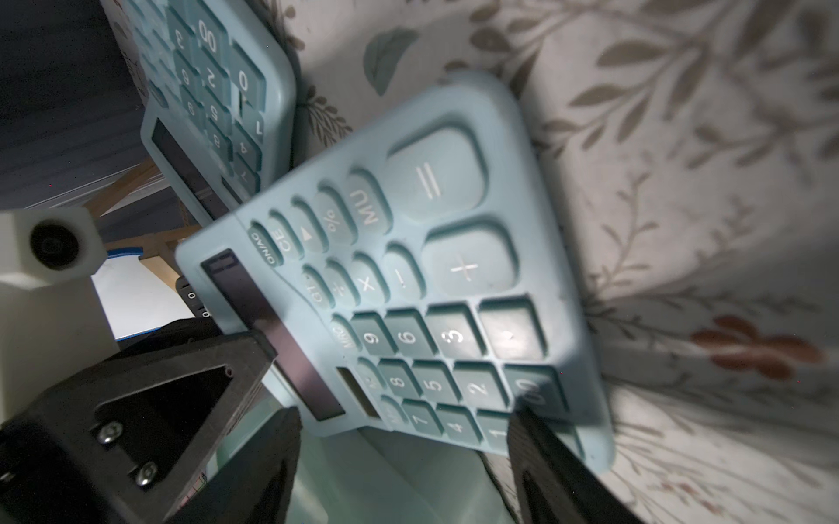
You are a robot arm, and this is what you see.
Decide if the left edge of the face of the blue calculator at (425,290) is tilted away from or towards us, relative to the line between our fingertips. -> Away.
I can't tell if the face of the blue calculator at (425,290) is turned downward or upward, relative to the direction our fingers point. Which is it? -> Down.
